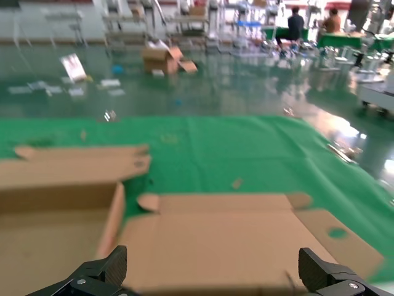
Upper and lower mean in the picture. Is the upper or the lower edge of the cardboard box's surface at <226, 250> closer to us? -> lower
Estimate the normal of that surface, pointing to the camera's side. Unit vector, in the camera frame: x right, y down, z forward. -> (-0.01, -0.98, -0.21)
